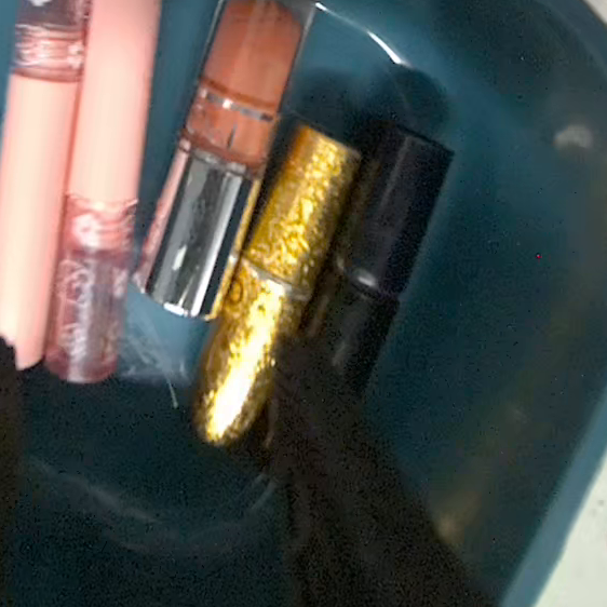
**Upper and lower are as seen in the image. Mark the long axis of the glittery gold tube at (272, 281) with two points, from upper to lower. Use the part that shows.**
(332, 138) and (205, 440)

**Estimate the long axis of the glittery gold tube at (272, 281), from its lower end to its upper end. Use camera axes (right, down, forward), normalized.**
(0.44, -0.86, -0.27)

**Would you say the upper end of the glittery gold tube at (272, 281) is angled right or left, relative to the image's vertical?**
Right.

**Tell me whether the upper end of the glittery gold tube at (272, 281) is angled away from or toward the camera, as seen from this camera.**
Toward.

